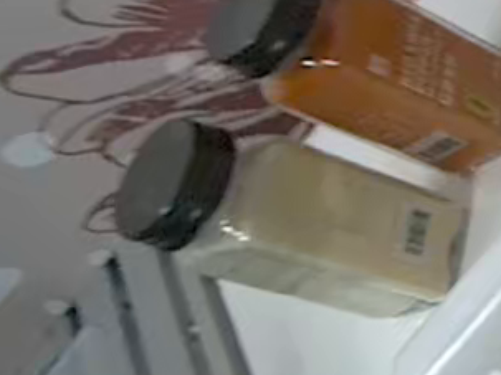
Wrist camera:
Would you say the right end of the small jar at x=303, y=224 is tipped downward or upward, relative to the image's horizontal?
Downward
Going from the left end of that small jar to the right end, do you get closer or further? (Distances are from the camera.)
Further
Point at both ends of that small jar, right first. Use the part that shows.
x=458, y=271 and x=125, y=172
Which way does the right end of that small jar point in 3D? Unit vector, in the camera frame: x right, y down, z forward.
[0.85, 0.33, 0.40]
